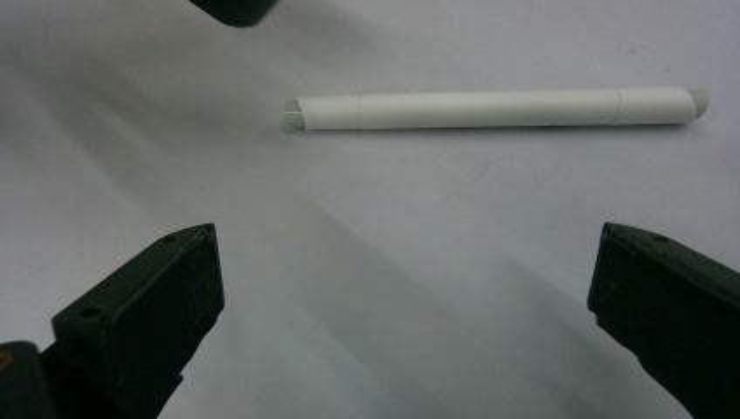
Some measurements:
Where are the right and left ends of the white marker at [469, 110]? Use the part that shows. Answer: [707, 105] and [285, 115]
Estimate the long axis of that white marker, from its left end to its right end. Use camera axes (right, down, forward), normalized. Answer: (0.99, 0.01, -0.14)
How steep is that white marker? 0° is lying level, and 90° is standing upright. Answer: 1 degree.
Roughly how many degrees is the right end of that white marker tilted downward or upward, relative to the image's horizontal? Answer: Upward by 1 degree.
